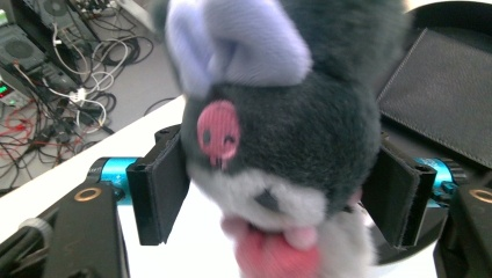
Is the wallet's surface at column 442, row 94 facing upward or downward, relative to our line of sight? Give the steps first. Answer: Normal (right, down, forward): x=-0.13, y=-0.38, z=-0.92
Result: upward
